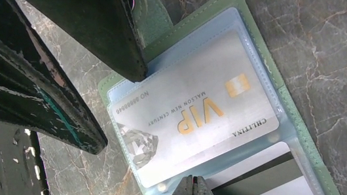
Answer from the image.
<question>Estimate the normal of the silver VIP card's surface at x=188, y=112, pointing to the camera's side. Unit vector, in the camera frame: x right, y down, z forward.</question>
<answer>(-0.43, -0.11, -0.90)</answer>
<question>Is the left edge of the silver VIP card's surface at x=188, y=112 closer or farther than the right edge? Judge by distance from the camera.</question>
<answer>Farther.</answer>
